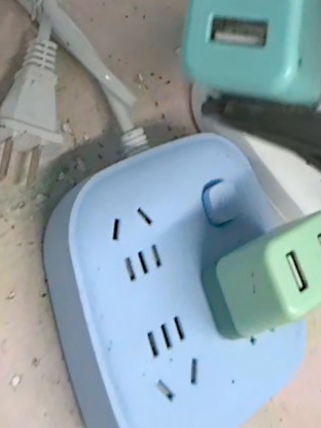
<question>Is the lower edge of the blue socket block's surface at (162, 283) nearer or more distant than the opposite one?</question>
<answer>Nearer</answer>
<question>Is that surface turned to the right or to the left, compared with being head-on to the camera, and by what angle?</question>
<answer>To the right by 30 deg</answer>
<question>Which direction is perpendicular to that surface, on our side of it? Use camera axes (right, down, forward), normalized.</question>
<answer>x=0.49, y=-0.21, z=-0.84</answer>
